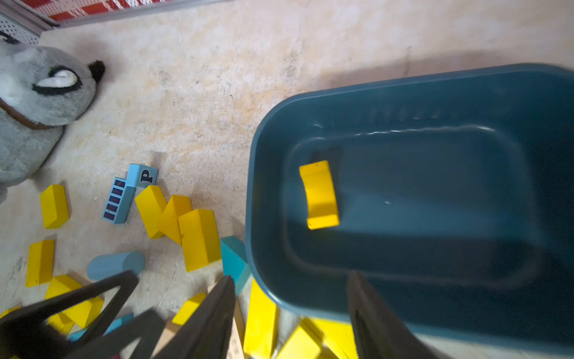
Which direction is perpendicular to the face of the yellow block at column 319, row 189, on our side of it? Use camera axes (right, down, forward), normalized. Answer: [-0.15, -0.16, -0.98]
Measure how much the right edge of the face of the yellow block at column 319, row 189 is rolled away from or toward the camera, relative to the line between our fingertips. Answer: toward by 8 degrees
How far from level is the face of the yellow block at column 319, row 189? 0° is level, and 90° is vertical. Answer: 8 degrees
